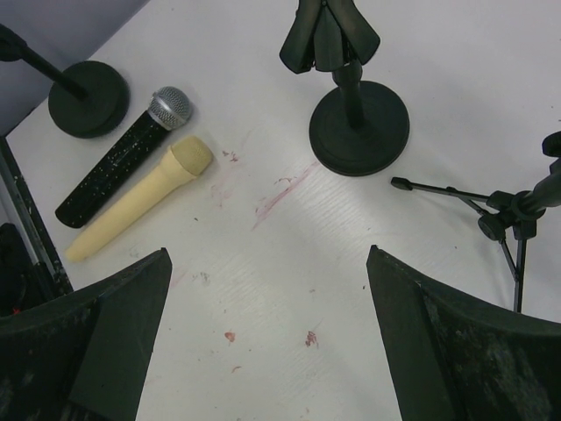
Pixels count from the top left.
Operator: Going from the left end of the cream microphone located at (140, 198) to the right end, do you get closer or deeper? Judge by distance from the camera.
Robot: closer
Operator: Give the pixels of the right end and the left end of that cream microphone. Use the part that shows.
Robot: (204, 143) and (69, 260)
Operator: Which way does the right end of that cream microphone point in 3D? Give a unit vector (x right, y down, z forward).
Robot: x=0.78, y=-0.58, z=-0.22
